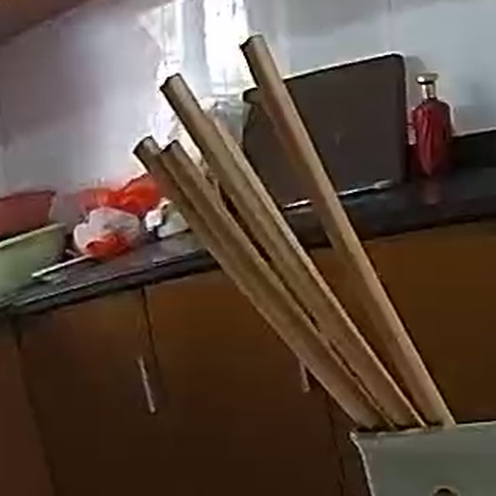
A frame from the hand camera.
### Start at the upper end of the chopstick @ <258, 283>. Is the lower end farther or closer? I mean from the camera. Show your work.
Ends: lower <375, 431>; upper <149, 132>
Axis, upper to lower (right, down, forward): [0.62, 0.77, 0.12]
Result: Farther.

